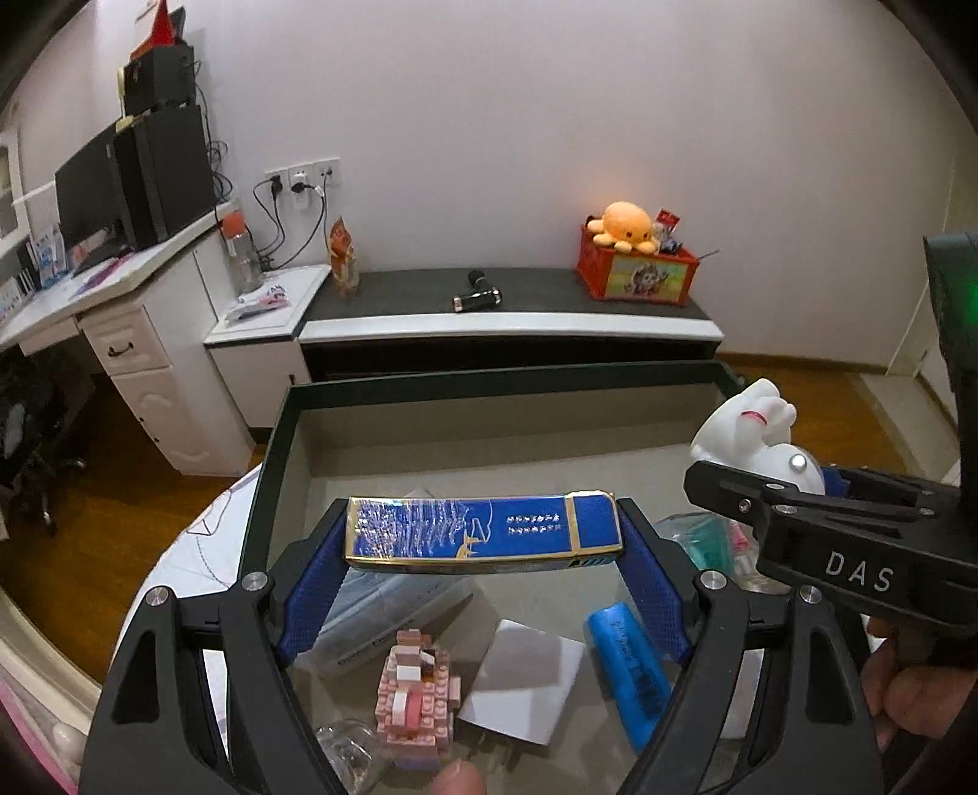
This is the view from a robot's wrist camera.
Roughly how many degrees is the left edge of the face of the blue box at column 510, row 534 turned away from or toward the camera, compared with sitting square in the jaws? Away by 2°
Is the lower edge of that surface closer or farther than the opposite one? Closer
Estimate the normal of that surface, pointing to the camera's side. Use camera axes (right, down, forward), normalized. [-0.01, -0.65, -0.76]
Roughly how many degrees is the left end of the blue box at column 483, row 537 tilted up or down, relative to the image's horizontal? Down by 2°
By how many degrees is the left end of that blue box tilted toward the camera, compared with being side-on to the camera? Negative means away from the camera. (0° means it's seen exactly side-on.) 0
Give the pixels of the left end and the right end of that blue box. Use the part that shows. column 345, row 534 and column 621, row 527
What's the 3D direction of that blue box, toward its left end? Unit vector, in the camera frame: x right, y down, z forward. [-1.00, 0.03, -0.02]
